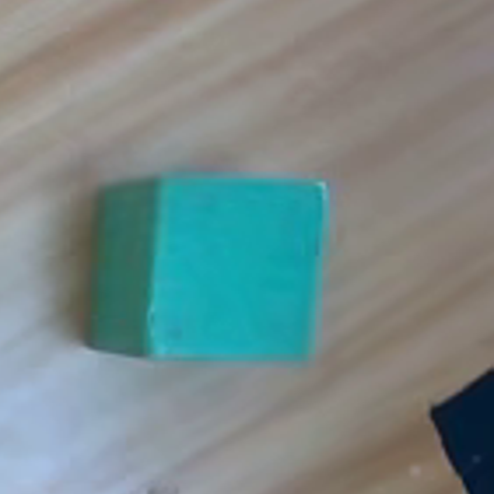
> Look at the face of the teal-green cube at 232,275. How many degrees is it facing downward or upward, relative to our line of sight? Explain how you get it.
Normal (right, down, forward): x=0.39, y=-0.01, z=-0.92
Result: 0 degrees.
